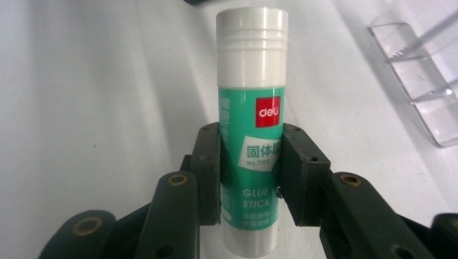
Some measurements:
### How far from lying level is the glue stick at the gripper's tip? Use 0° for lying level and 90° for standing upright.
31°.

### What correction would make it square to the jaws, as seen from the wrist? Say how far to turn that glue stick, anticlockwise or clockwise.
Turn it clockwise by 1°.

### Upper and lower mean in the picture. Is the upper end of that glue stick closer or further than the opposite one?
Closer.

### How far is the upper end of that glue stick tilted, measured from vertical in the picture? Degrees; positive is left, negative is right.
0

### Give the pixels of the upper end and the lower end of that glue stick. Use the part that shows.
(250, 7) and (248, 257)

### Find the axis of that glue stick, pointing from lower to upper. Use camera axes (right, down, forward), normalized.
[-0.01, -0.98, -0.20]

